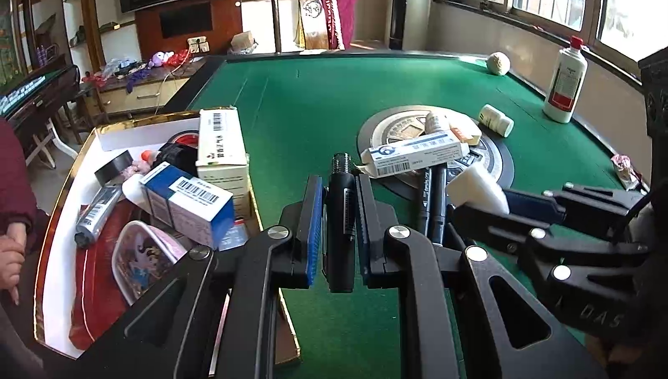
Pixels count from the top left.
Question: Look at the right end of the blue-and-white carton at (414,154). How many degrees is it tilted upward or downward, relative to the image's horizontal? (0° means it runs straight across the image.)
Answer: Upward by 14 degrees

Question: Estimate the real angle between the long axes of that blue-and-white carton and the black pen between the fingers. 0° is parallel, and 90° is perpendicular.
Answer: 78 degrees

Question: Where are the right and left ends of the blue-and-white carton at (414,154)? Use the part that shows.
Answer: (467,140) and (360,167)

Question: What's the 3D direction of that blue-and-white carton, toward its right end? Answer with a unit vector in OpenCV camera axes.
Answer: x=0.98, y=-0.20, z=-0.03

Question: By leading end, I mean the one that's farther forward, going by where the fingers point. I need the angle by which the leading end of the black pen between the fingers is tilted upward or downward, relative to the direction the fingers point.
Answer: Upward by 44 degrees

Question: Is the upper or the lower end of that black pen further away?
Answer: The upper end

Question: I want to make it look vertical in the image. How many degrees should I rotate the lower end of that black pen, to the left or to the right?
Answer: Turn it to the right by 1 degree

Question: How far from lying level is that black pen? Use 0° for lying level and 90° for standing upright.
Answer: 27 degrees

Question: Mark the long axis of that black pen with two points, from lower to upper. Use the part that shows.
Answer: (338,293) and (341,152)

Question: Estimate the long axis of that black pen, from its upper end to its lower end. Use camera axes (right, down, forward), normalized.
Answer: x=-0.03, y=0.96, z=-0.27

